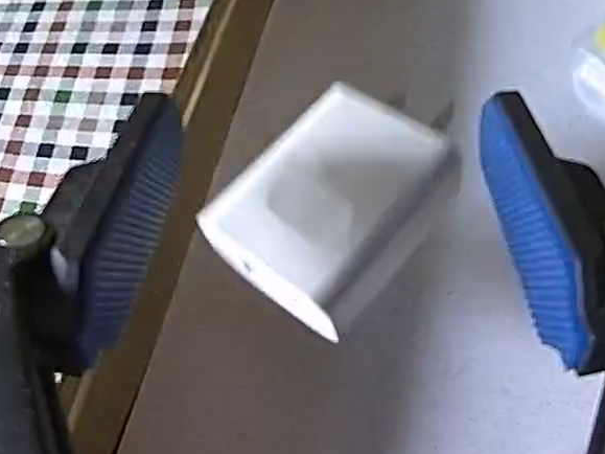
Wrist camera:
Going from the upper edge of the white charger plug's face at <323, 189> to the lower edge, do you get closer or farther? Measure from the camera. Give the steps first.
Normal (right, down, forward): x=-0.05, y=-0.32, z=-0.95
Result: Closer
